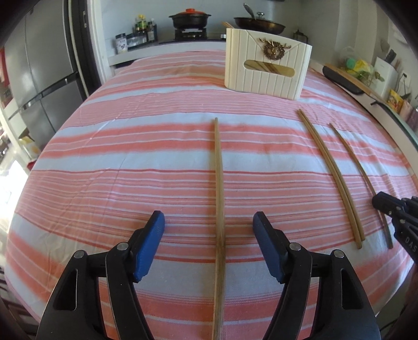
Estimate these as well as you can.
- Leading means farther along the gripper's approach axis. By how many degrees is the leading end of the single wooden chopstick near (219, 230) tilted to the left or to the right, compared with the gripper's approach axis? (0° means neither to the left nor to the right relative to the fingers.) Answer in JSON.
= {"direction": "right", "degrees": 2}
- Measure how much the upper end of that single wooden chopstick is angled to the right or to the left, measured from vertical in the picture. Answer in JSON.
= {"direction": "none", "degrees": 0}
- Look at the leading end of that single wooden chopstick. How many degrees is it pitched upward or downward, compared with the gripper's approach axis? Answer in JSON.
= {"direction": "up", "degrees": 35}
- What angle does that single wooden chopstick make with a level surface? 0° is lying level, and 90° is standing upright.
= 2°
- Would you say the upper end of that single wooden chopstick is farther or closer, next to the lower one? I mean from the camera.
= Farther
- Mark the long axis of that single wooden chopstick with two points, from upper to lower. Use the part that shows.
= (217, 117) and (218, 339)
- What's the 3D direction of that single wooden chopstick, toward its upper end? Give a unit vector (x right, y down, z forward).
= x=0.02, y=-0.76, z=0.65
